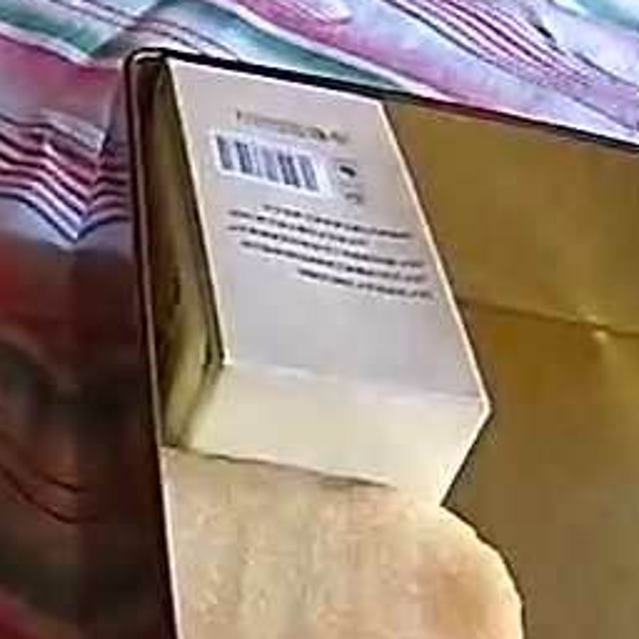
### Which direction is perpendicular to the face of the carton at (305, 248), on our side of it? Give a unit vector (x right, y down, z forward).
[0.35, -0.74, -0.57]

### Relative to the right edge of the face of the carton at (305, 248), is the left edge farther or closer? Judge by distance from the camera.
closer

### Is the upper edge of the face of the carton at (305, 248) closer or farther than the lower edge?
farther

